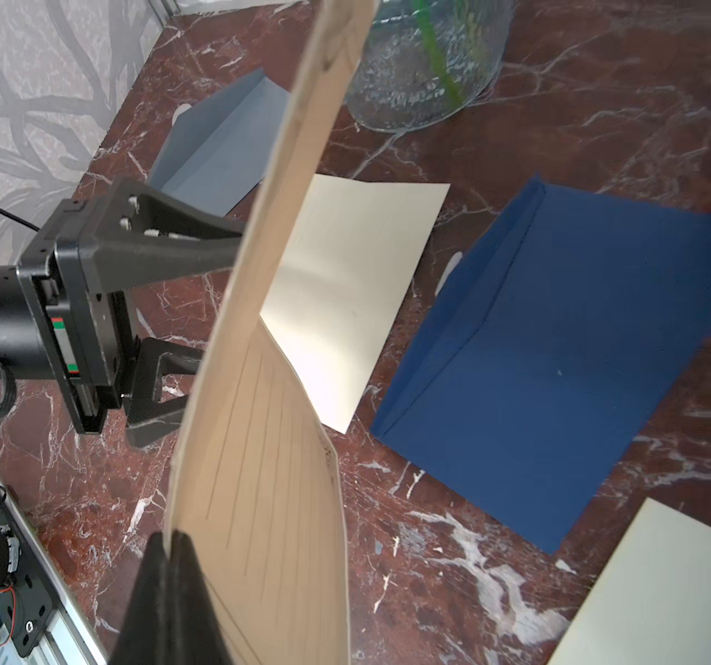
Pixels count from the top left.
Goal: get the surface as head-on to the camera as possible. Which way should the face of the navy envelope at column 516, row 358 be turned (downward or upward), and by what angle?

Turn it 16 degrees down.

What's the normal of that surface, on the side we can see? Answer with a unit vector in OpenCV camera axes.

[-0.12, -0.32, -0.94]

